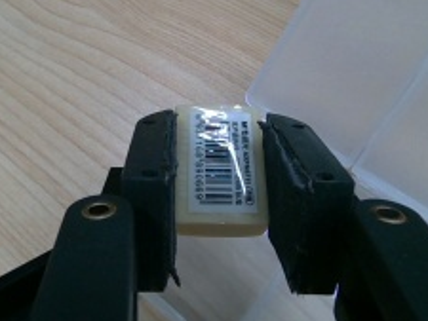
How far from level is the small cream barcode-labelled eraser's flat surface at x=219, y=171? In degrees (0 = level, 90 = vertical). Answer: 3 deg
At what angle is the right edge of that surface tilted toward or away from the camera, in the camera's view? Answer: Away by 8 deg
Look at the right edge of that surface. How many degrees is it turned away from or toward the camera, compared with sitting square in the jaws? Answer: Away by 2 deg
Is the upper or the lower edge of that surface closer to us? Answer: Lower
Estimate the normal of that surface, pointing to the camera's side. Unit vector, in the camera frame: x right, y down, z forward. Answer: (0.11, -0.44, -0.89)
